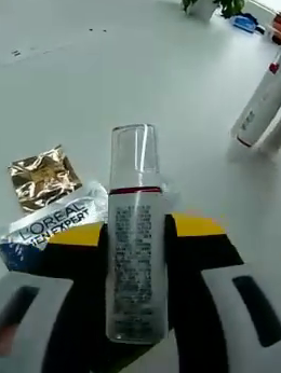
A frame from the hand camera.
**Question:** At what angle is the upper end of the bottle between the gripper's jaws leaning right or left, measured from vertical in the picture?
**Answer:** 0°

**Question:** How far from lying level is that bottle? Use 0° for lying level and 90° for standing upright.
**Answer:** 19°

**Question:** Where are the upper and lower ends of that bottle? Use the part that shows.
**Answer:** x=133, y=124 and x=134, y=344

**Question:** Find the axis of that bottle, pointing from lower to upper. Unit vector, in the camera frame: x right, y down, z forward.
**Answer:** (-0.02, -0.98, 0.21)

